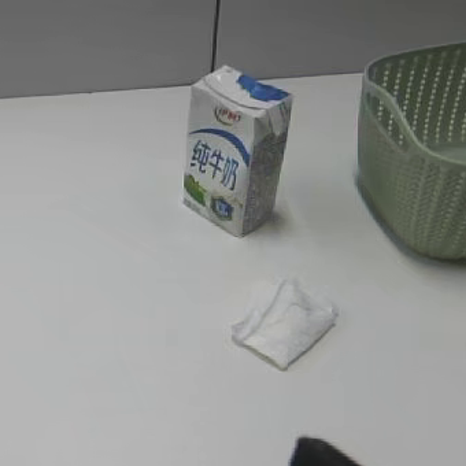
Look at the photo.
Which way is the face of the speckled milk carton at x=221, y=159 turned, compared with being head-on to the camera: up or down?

down

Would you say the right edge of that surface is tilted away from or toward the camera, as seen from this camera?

toward the camera

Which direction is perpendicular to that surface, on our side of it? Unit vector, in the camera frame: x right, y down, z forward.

[-0.68, 0.50, -0.54]

